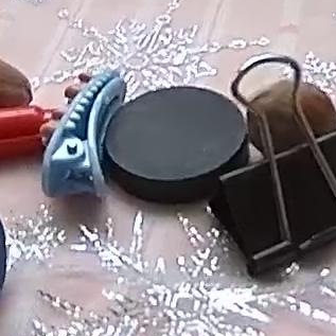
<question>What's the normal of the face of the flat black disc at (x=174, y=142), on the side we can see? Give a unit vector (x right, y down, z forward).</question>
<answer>(-0.11, -0.73, -0.68)</answer>
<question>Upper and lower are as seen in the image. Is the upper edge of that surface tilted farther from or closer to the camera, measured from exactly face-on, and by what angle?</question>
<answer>49° farther from the camera.</answer>
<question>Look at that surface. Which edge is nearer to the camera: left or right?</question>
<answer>The right edge.</answer>
